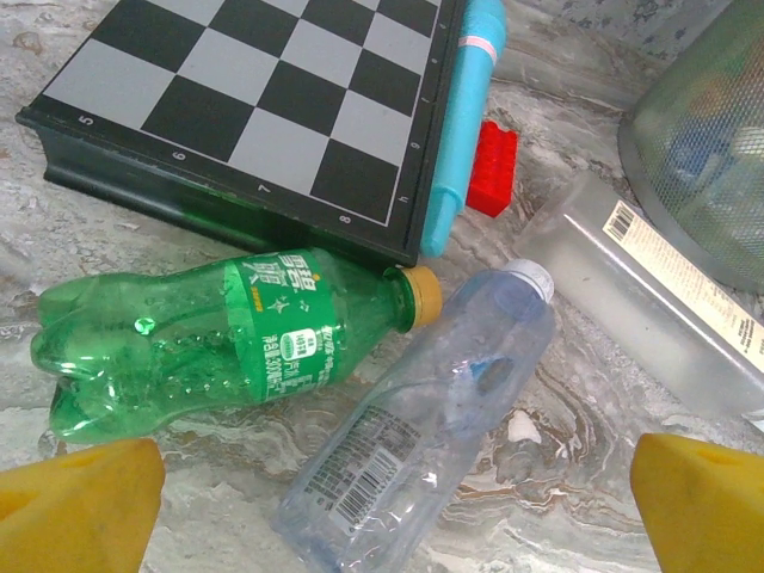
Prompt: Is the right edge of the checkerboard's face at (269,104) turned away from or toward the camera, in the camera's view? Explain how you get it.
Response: Normal (right, down, forward): [0.34, -0.41, -0.85]
Result: Away.

